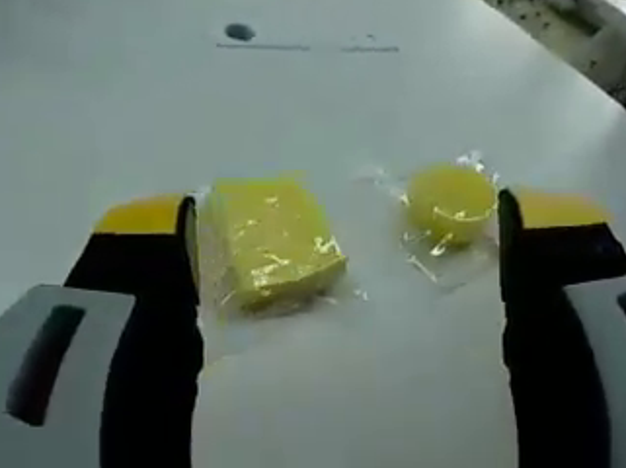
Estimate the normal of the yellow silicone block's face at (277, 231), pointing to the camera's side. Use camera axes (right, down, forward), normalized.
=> x=0.24, y=-0.51, z=-0.83
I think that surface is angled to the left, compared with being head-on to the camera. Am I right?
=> no
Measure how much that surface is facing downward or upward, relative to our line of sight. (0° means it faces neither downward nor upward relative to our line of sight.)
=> upward by 31 degrees
